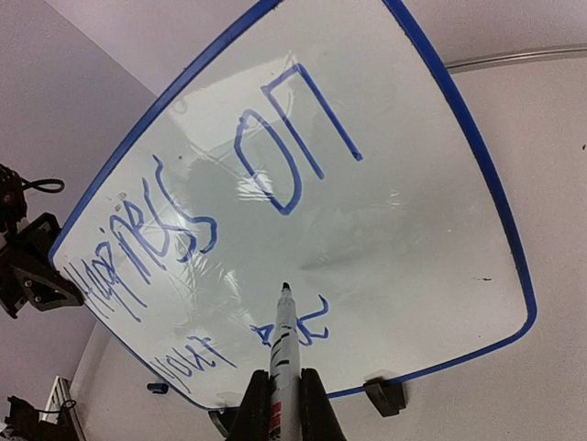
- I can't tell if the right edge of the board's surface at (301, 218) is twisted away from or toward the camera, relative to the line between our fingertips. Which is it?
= Toward
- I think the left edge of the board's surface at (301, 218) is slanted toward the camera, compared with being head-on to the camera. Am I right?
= Nope
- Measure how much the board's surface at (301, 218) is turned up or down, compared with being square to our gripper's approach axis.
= Down by 3°
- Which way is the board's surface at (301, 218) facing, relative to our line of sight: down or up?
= Down
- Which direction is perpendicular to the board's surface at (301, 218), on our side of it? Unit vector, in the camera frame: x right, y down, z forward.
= [-0.21, 0.48, -0.85]
